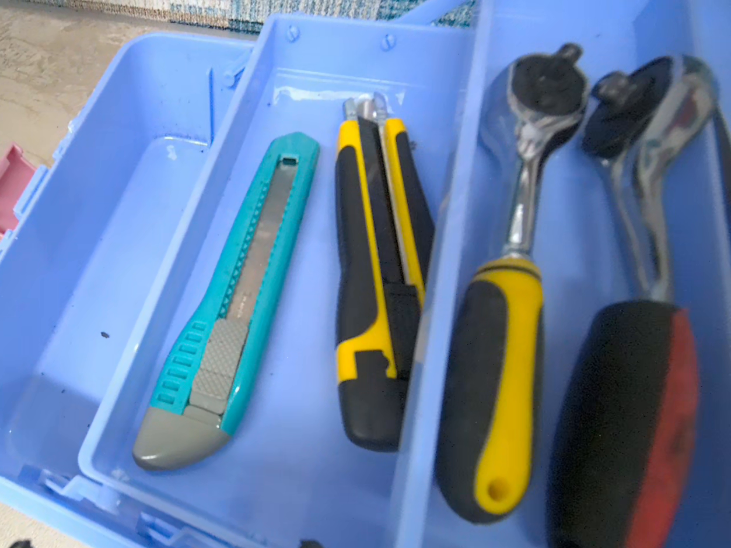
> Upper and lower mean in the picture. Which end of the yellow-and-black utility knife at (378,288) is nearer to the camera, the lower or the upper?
lower
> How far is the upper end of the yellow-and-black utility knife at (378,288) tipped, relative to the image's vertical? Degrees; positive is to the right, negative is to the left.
1
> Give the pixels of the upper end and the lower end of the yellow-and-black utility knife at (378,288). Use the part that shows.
(380,110) and (375,451)
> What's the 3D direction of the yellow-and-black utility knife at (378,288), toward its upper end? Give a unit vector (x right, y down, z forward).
[0.00, -0.80, 0.60]
